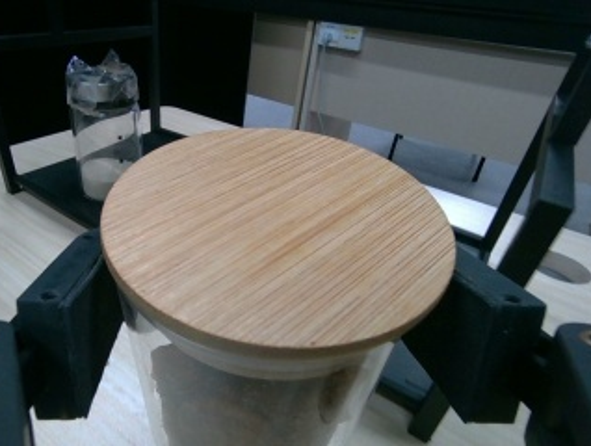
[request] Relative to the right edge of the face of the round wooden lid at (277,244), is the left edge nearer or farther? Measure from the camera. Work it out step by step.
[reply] Normal (right, down, forward): x=0.16, y=-0.76, z=-0.63
Result: nearer
